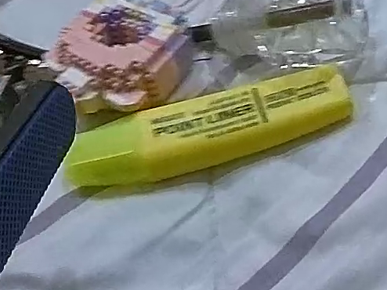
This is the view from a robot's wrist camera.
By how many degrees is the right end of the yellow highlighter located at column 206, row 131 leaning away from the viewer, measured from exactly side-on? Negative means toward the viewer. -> -2
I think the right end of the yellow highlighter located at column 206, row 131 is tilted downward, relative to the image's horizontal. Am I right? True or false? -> false
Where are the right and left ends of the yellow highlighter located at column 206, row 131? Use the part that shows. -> column 346, row 86 and column 63, row 167
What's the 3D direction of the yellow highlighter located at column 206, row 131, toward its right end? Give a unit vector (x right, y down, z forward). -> [0.96, -0.29, -0.06]
